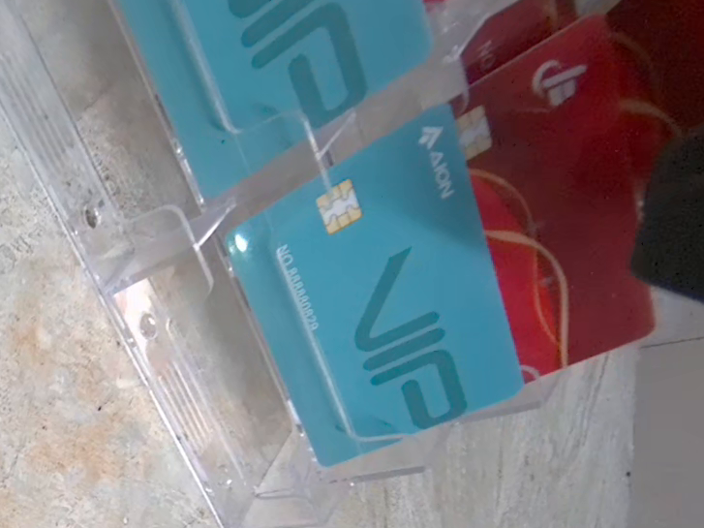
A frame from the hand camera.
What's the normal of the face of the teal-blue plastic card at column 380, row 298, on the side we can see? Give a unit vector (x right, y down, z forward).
x=0.22, y=0.32, z=-0.92

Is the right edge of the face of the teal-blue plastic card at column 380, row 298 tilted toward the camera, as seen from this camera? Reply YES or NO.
NO

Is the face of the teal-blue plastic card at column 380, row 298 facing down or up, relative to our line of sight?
down

